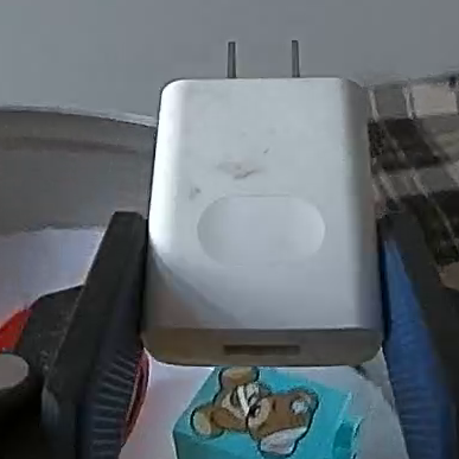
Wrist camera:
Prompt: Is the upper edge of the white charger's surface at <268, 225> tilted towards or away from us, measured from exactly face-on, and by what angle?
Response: away from us by 22°

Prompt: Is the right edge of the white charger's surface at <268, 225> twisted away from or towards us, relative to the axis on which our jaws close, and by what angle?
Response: 0°

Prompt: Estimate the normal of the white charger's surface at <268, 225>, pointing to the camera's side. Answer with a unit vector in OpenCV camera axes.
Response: x=-0.04, y=-0.36, z=-0.93

